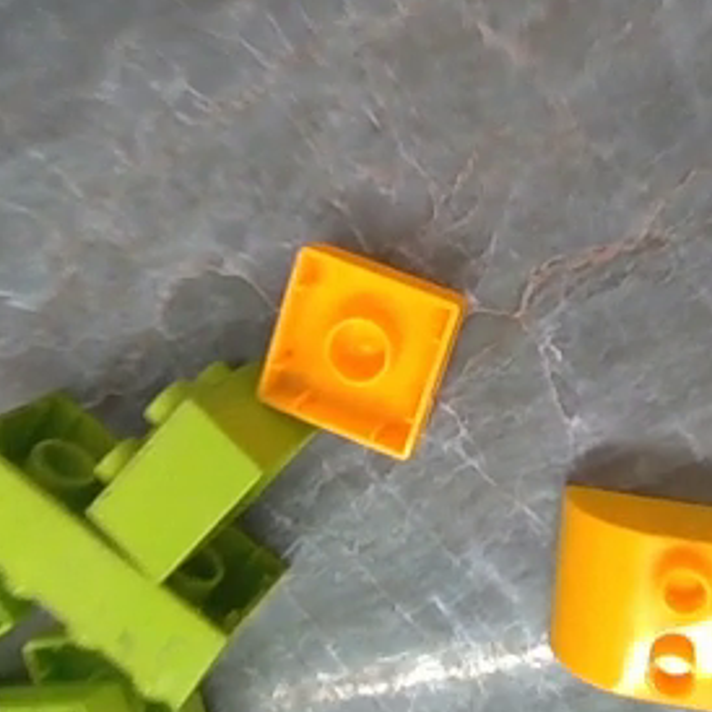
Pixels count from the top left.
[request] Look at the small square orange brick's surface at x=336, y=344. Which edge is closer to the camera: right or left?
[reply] right
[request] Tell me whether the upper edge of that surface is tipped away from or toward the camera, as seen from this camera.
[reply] toward
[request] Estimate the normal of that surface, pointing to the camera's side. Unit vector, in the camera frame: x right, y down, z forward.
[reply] (-0.26, 0.27, -0.93)
